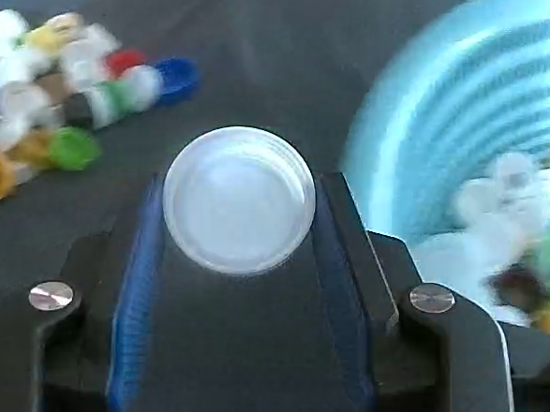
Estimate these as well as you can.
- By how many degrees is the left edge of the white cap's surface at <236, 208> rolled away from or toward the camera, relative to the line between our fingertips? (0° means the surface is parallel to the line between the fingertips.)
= 5° away.
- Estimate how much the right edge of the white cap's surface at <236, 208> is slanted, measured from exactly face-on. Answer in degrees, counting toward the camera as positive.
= 4
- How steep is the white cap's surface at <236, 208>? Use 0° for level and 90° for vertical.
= 23°.
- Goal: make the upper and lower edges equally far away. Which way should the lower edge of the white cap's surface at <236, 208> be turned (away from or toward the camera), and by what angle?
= Turn it 10° away from the camera.
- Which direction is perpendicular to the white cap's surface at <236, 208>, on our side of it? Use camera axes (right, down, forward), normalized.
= (0.00, -0.18, -0.98)
